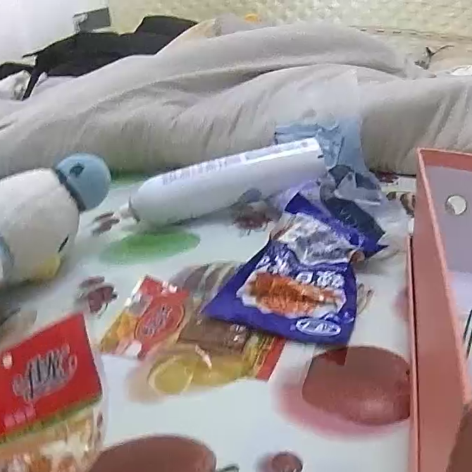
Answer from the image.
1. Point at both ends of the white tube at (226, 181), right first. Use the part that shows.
(324, 156) and (130, 212)
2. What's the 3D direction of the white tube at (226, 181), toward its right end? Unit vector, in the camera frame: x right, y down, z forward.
[0.96, -0.29, -0.03]
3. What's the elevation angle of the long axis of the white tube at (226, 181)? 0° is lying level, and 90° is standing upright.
12°.
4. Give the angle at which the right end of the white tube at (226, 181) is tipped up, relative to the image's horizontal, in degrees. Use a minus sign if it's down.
16
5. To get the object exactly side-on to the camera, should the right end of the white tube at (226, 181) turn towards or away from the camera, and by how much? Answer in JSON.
{"turn": "away", "degrees": 1}
